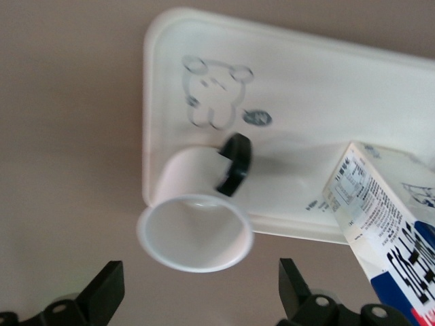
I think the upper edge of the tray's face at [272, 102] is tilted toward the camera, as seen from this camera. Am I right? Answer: yes
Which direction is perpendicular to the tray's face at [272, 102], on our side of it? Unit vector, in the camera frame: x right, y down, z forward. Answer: x=-0.04, y=0.54, z=-0.84
